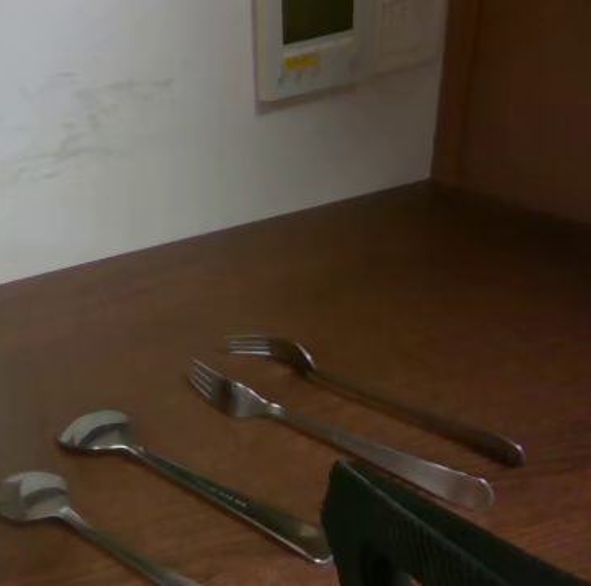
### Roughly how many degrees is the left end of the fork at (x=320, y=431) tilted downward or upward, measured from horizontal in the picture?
upward by 22°

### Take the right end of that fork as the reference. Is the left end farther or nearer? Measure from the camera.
farther

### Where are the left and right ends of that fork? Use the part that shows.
(x=187, y=378) and (x=492, y=500)

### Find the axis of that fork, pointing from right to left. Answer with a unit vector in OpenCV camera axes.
x=-0.90, y=-0.22, z=0.39

